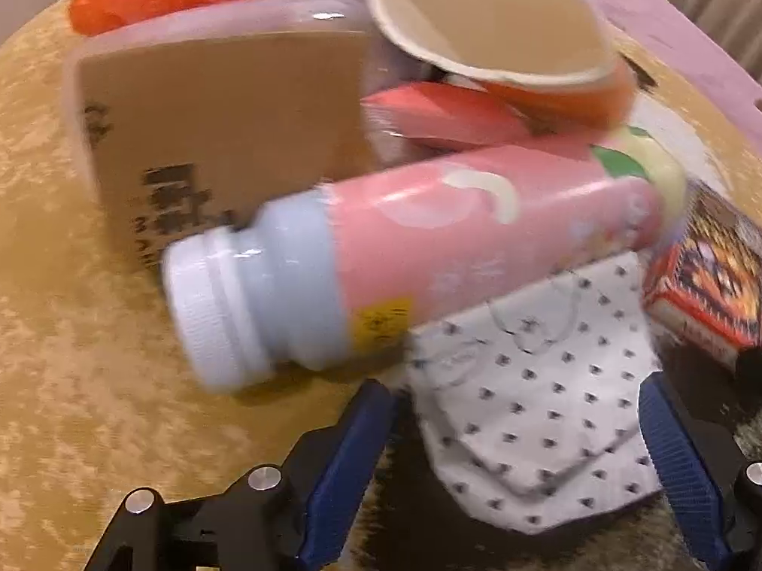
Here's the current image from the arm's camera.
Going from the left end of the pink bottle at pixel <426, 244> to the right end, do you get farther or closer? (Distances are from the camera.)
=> farther
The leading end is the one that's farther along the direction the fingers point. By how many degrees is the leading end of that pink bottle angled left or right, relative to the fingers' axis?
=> right by 55°
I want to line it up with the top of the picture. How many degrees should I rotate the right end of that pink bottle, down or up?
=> turn it down by 18°
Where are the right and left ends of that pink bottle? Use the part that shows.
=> <683, 169> and <175, 330>
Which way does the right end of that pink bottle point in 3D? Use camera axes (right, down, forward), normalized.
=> x=0.92, y=-0.31, z=0.25
